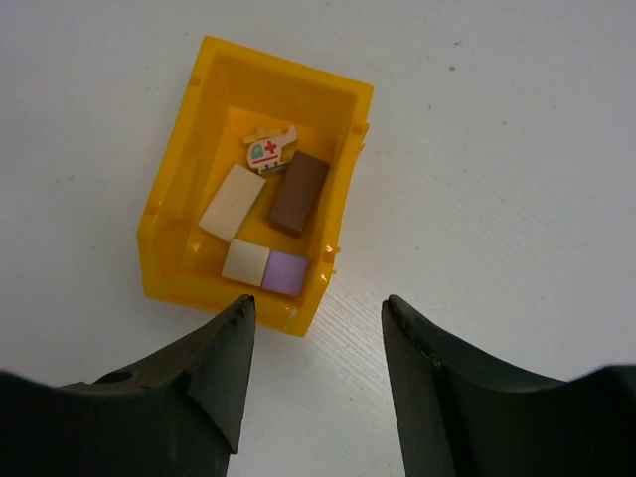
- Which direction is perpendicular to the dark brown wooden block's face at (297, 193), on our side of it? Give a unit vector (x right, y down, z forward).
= x=0.07, y=-0.13, z=-0.99
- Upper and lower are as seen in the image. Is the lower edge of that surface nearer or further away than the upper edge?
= nearer
